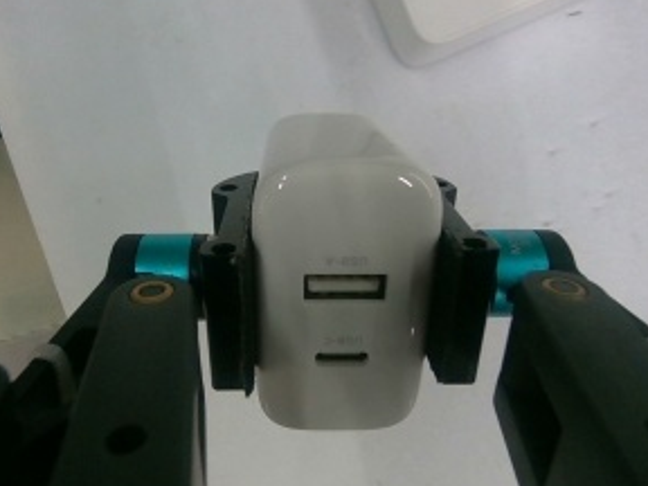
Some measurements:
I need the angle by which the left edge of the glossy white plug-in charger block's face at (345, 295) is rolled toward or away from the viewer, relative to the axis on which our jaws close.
0 degrees
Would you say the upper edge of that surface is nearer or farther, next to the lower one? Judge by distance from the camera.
Nearer
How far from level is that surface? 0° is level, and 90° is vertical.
14 degrees
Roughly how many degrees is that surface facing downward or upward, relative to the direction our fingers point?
Down by 2 degrees
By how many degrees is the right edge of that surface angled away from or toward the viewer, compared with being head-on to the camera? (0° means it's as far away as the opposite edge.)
Away by 7 degrees
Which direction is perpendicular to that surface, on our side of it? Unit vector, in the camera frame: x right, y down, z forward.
x=0.08, y=0.35, z=-0.93
